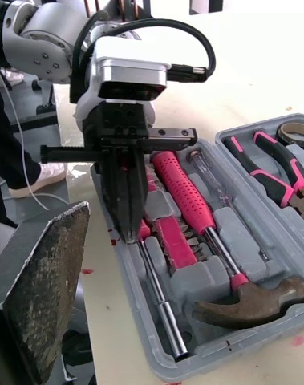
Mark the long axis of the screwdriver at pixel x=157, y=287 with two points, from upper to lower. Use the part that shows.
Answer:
x=134, y=223 and x=181, y=358
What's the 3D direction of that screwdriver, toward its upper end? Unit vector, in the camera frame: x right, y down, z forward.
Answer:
(-0.28, -0.64, 0.71)
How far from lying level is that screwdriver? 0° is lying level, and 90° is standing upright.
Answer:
3 deg.
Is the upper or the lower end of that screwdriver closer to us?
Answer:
Lower.
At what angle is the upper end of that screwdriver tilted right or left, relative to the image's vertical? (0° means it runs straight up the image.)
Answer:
Left by 19 deg.
